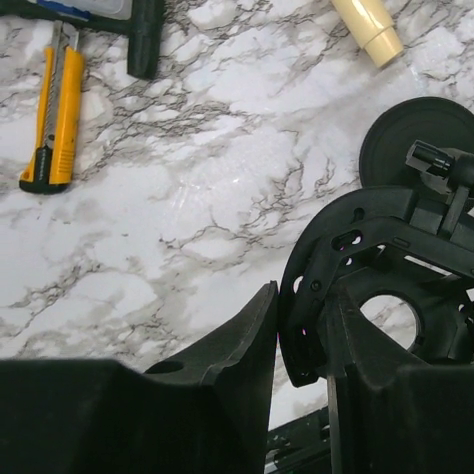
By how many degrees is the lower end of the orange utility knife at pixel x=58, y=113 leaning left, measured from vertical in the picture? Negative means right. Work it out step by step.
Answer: Ends: lower x=48, y=195; upper x=68, y=24
Result: 7
